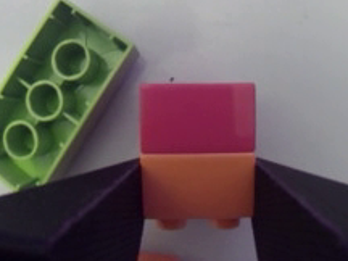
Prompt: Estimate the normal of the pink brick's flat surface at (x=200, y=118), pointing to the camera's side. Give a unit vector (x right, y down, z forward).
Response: (-0.08, 0.05, -1.00)

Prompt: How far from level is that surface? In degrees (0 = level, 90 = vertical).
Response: 4 degrees

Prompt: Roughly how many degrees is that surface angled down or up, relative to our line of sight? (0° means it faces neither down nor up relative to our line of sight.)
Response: Down by 1 degree

